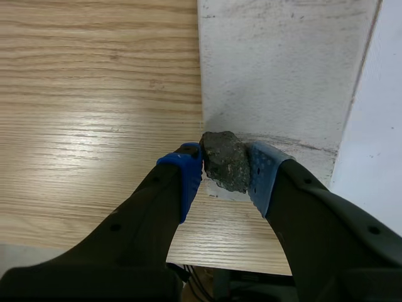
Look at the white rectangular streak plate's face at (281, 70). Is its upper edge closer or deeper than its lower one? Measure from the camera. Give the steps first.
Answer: Normal (right, down, forward): x=-0.13, y=0.51, z=-0.85
Result: closer
